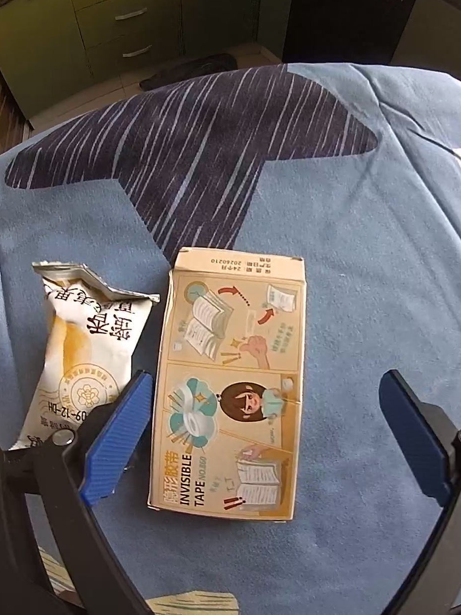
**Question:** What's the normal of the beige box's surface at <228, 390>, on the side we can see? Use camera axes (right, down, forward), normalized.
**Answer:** [-0.03, -0.27, -0.96]

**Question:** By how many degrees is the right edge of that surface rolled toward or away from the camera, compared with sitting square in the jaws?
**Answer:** Away by 4 deg.

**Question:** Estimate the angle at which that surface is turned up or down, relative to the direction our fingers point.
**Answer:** Up by 33 deg.

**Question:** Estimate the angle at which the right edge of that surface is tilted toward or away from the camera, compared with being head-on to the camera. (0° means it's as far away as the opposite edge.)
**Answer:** Toward by 2 deg.

